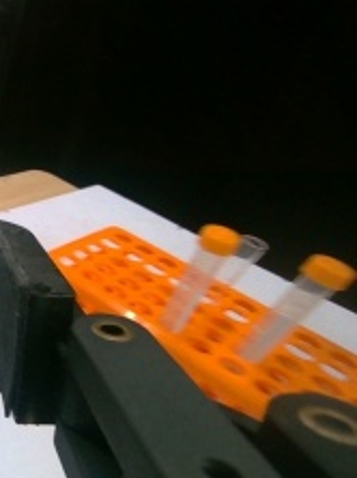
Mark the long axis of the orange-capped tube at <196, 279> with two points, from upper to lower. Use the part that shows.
<227, 228> and <166, 328>
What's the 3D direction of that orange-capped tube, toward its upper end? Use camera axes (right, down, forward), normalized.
(0.38, -0.81, -0.46)
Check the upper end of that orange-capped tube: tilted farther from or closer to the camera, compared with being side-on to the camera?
Closer to the camera.
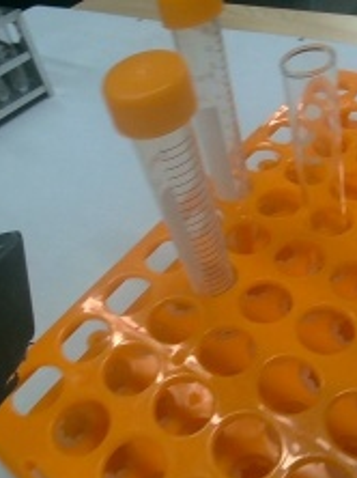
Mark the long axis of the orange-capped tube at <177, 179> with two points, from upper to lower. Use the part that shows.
<132, 56> and <218, 293>
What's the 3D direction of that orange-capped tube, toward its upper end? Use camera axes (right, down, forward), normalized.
(-0.25, -0.60, -0.76)
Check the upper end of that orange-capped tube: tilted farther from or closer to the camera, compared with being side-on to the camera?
Closer to the camera.
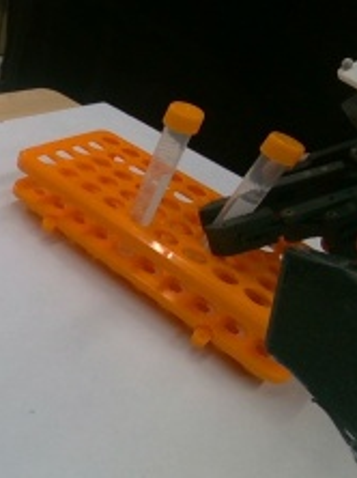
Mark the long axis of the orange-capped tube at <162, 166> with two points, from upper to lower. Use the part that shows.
<189, 103> and <137, 223>
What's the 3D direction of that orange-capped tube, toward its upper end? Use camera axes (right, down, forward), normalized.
(0.37, -0.76, -0.54)
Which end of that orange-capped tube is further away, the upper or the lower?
The lower end.
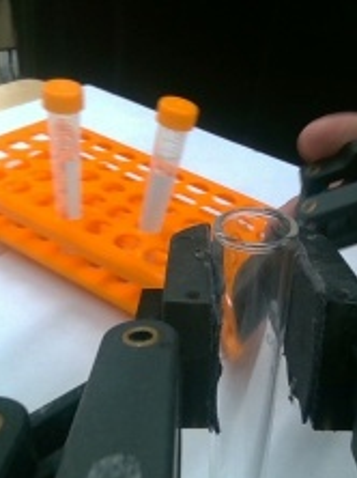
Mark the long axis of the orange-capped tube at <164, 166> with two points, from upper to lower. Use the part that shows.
<181, 97> and <148, 232>
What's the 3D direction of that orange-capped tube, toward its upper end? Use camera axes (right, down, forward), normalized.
(0.23, -0.78, -0.58)
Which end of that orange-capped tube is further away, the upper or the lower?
The lower end.
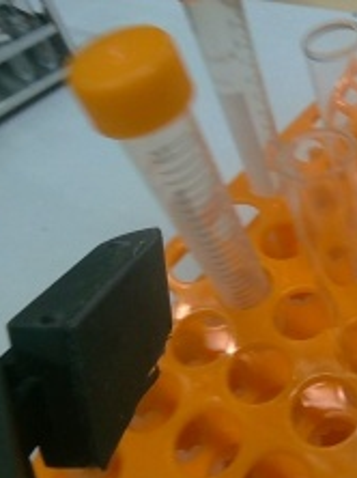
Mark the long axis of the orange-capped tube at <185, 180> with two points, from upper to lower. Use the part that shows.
<107, 34> and <253, 305>
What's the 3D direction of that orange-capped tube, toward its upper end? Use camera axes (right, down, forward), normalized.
(-0.36, -0.57, -0.74)
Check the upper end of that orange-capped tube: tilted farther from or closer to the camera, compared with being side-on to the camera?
Closer to the camera.
